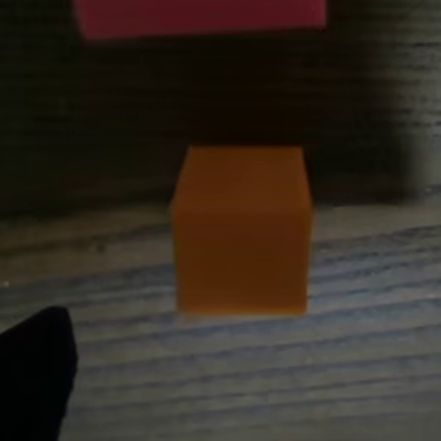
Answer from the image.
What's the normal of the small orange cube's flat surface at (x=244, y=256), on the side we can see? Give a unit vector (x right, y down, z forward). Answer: (-0.08, 0.47, -0.88)
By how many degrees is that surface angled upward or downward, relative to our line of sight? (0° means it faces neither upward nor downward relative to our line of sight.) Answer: 32 degrees down
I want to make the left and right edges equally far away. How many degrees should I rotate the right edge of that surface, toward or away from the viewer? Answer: turn it 3 degrees away from the viewer
